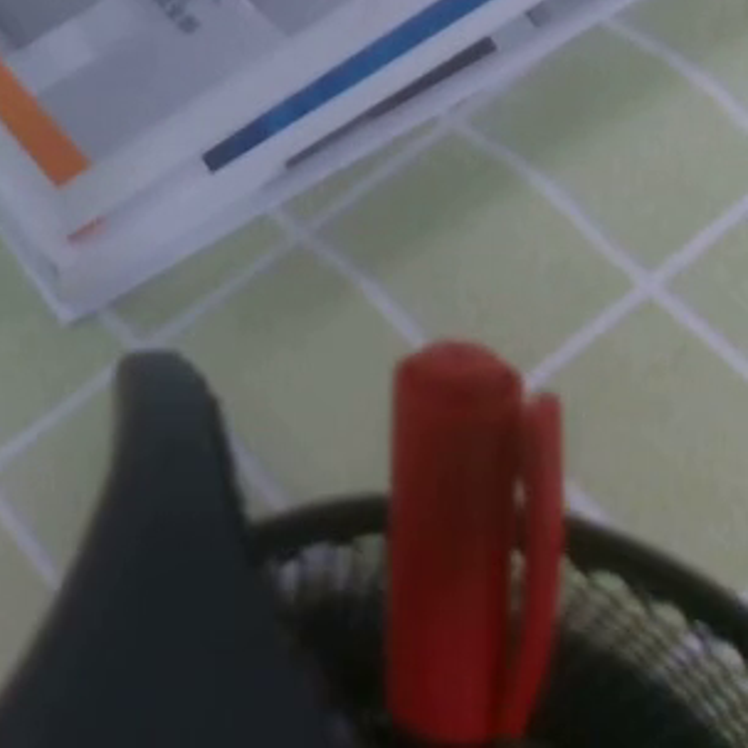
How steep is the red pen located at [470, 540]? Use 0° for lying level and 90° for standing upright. 47 degrees.
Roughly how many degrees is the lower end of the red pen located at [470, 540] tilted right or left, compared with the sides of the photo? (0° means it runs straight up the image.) 0 degrees.
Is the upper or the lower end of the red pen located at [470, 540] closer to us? The upper end.
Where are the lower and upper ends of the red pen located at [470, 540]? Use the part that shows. [468, 747] and [471, 344]
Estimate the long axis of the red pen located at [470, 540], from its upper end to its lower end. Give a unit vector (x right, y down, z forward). x=-0.01, y=0.92, z=0.40
